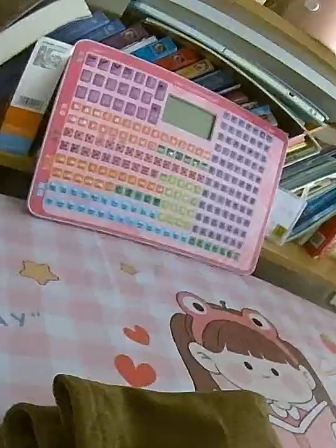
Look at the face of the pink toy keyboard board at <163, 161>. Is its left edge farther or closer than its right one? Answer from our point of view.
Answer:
Closer
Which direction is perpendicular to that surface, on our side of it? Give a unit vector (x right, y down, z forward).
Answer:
(0.50, 0.06, -0.87)
